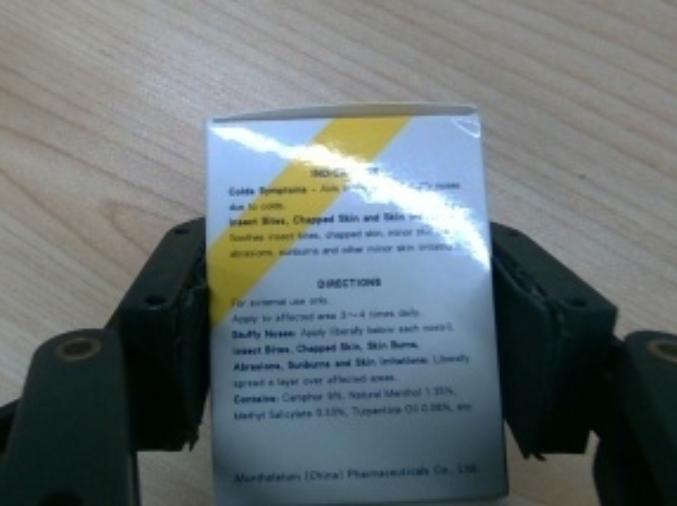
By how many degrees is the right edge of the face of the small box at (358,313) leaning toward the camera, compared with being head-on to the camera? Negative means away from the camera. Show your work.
Normal (right, down, forward): [0.07, -0.06, -1.00]
Result: -6

